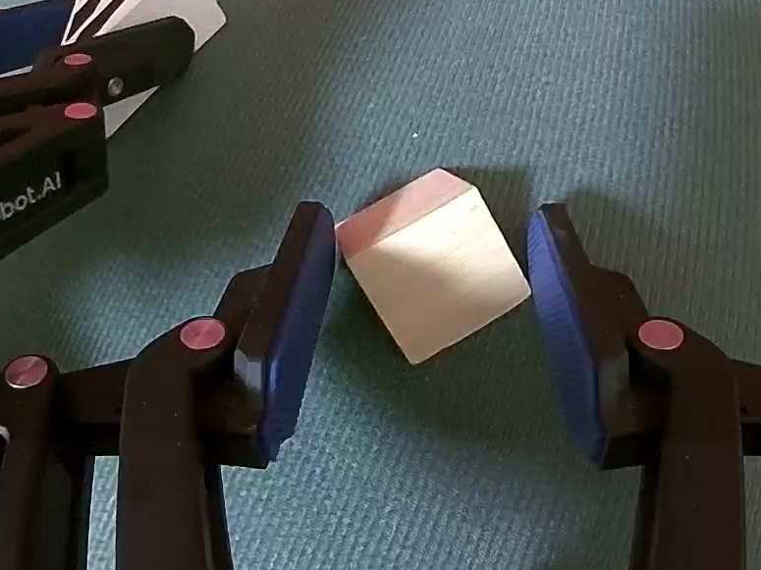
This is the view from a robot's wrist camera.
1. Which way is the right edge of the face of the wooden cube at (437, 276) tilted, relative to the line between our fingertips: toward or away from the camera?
Away
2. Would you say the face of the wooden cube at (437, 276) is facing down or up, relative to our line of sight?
Down
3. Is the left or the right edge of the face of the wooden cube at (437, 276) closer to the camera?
Left
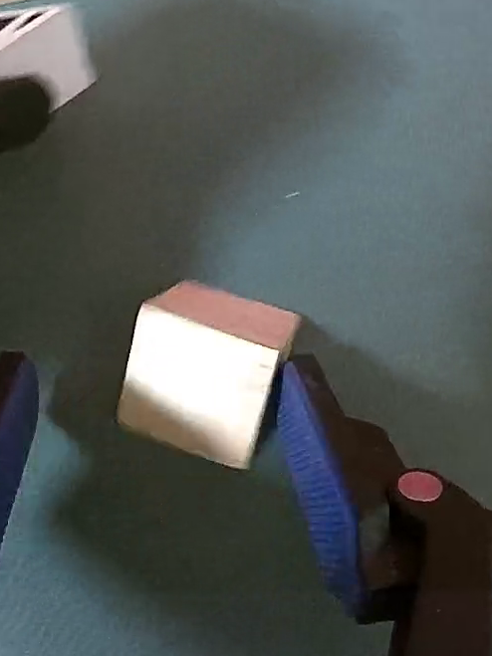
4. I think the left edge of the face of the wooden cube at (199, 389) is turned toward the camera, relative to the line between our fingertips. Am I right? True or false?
False
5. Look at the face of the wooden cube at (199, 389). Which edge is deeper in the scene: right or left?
Left
